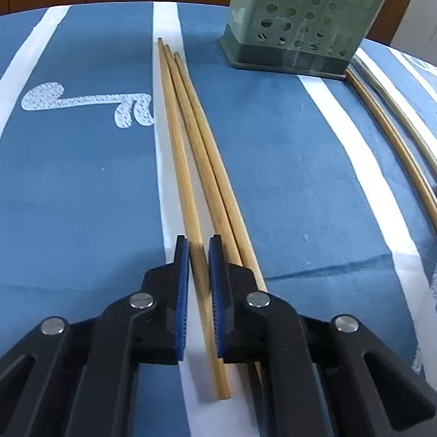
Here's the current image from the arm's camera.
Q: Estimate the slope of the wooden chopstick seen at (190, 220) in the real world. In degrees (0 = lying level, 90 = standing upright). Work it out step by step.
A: Ends: lower (223, 399); upper (161, 38)
Axis, upper to lower (right, down, forward): x=0.20, y=0.87, z=-0.45
Up: x=0.20, y=-0.47, z=-0.86
Result: 1 degree.
